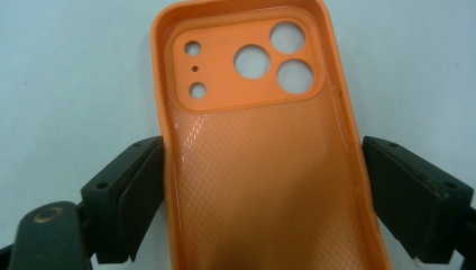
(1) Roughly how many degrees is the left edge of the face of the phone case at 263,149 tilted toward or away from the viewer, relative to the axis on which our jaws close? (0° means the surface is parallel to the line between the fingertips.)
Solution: Toward by 1°.
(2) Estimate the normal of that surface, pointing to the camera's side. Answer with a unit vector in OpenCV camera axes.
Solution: [0.02, -0.19, -0.98]
